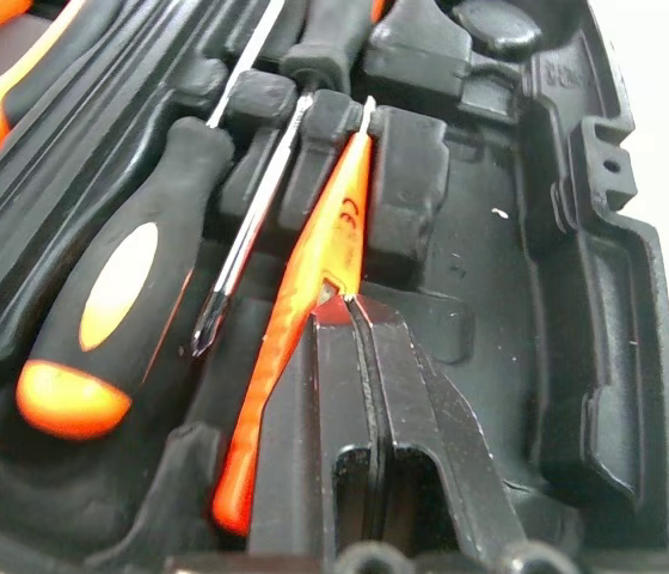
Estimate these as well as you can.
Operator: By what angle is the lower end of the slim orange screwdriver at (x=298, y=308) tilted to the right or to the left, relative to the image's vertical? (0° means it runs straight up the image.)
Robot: 23 degrees left
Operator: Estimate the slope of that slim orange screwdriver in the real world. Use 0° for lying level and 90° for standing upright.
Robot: 4 degrees
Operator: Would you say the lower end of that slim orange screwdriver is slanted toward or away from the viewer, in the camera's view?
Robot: Toward
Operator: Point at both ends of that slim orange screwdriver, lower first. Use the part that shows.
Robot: (x=206, y=521) and (x=387, y=103)
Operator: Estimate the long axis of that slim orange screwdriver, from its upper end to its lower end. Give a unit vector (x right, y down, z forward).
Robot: (-0.30, 0.76, -0.58)
